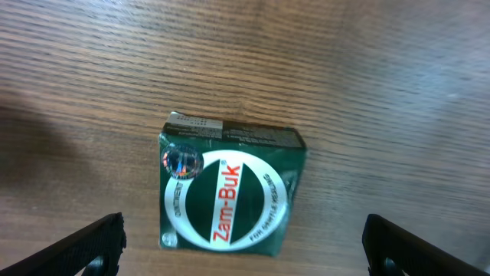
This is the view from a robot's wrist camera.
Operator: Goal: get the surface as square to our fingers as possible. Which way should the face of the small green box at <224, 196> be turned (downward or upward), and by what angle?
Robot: turn it 4° down
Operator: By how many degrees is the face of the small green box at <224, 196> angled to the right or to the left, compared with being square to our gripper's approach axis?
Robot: 3° right
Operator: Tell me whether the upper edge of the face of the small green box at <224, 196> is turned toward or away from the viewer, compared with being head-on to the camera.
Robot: toward
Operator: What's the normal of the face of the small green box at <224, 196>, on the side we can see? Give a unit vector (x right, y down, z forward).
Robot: (0.05, 0.38, -0.93)
